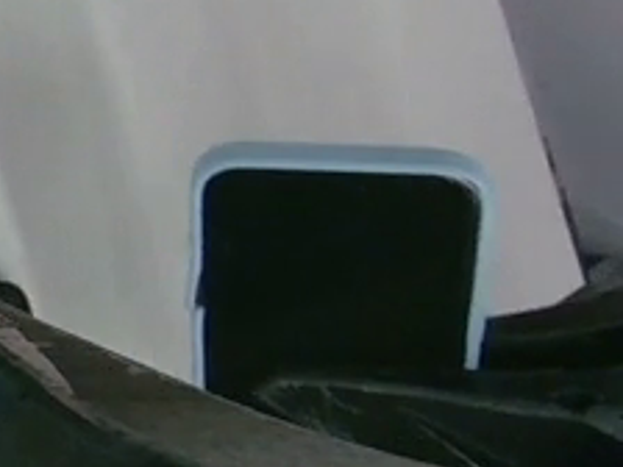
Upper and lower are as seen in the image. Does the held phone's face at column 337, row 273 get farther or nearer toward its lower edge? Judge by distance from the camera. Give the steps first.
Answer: Normal (right, down, forward): (-0.02, 0.58, -0.81)
Result: farther
